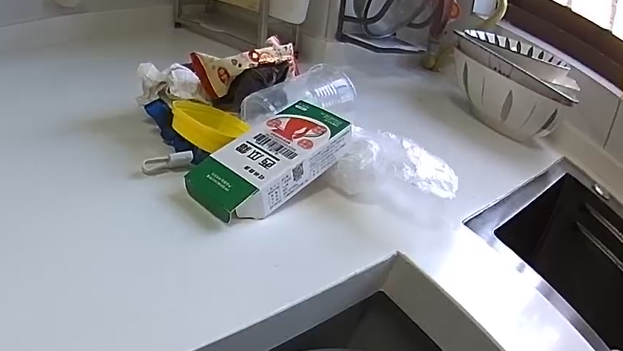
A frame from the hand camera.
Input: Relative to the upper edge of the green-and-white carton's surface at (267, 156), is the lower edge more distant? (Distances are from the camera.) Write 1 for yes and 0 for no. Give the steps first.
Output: Normal (right, down, forward): x=0.01, y=-0.73, z=-0.68
Result: 0
